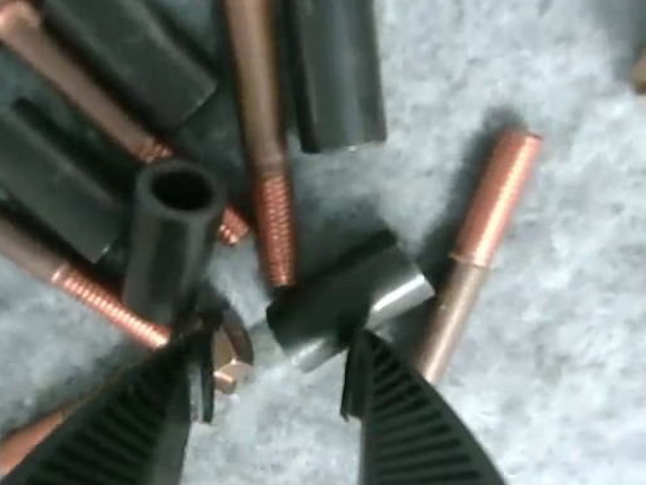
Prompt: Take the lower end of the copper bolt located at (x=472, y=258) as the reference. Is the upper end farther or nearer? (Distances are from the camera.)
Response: Nearer.

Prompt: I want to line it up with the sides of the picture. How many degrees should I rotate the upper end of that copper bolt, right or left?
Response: Turn it 22° left.

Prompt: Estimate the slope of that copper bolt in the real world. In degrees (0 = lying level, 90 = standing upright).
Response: 0°.

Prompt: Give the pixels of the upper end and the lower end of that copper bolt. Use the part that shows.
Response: (x=523, y=131) and (x=424, y=380)

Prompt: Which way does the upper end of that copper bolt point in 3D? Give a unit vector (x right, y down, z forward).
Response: [0.29, -0.93, -0.24]

